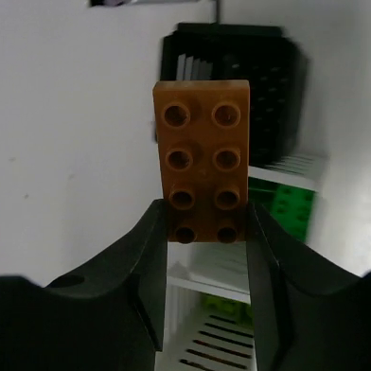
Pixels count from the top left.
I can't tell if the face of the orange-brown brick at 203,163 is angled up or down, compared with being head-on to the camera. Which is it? down
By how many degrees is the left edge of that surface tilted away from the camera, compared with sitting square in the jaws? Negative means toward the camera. 1
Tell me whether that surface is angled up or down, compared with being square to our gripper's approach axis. up
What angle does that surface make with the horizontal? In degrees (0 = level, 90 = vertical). 26°
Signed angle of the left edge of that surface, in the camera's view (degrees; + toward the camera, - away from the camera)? -3
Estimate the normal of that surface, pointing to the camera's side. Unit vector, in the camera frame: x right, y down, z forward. [-0.08, 0.52, -0.85]
